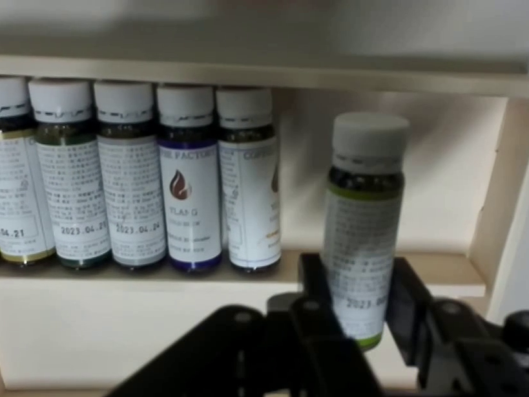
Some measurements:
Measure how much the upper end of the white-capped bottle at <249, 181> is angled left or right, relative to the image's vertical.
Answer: left by 4 degrees
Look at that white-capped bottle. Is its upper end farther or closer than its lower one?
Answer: closer
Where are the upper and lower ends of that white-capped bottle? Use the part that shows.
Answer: <242, 87> and <256, 271>
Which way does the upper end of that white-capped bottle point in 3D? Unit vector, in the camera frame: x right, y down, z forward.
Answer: x=-0.05, y=-0.93, z=-0.35
